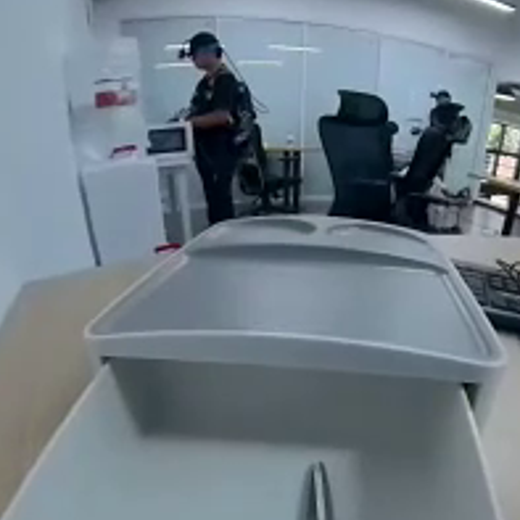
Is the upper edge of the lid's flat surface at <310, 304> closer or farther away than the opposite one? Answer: Farther away
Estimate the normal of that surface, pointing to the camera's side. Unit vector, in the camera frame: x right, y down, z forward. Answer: (-0.02, -0.96, -0.28)
